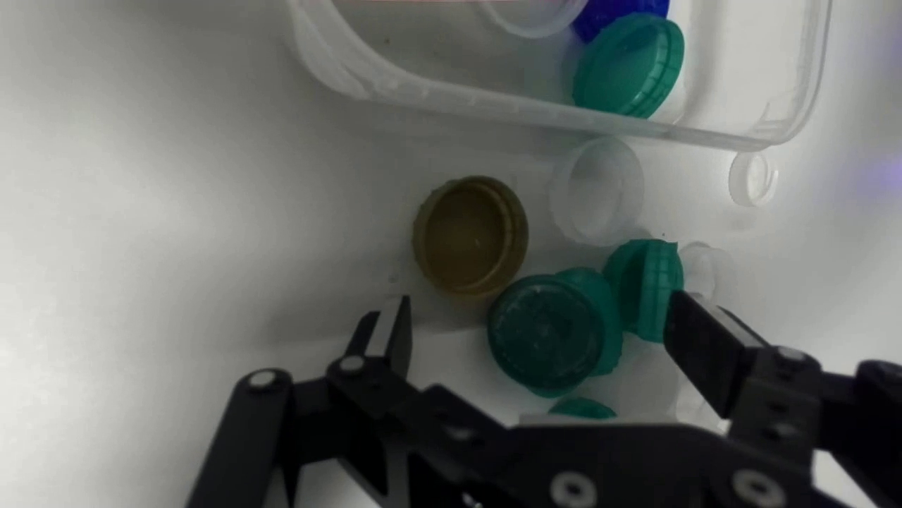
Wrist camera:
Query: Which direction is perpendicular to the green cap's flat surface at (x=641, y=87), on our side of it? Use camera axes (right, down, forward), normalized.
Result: x=0.19, y=0.42, z=-0.89
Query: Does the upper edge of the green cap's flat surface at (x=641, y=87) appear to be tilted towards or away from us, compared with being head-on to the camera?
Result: Towards.
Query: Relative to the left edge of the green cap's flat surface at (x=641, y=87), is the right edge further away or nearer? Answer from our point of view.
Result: Further away.
